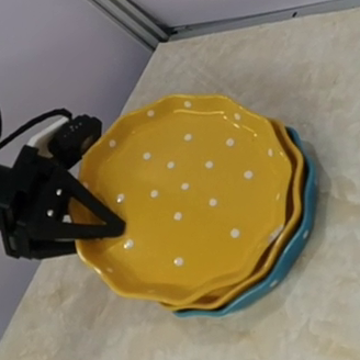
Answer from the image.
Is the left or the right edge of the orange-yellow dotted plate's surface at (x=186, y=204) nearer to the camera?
the right edge
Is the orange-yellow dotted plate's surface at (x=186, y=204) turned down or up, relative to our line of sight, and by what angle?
up by 23°
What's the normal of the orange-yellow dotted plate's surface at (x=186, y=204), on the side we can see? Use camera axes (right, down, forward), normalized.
(-0.30, -0.42, -0.86)
